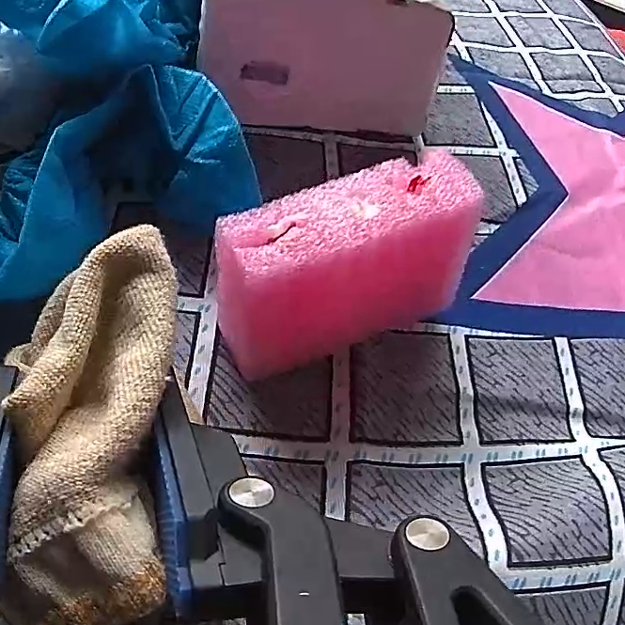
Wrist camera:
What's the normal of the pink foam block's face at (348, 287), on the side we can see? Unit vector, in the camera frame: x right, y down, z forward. [0.40, 0.73, -0.55]
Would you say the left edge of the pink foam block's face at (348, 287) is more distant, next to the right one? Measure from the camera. No
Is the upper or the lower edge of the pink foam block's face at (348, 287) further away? Lower
